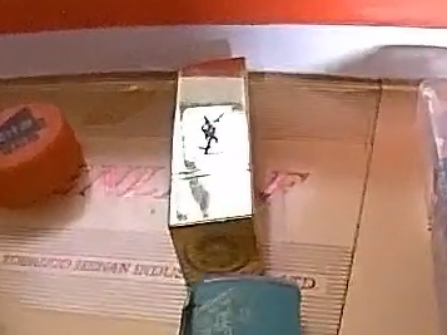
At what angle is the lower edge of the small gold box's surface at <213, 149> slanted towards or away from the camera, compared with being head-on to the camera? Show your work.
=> Normal (right, down, forward): x=-0.15, y=-0.74, z=-0.66
Result: 50 degrees towards the camera.
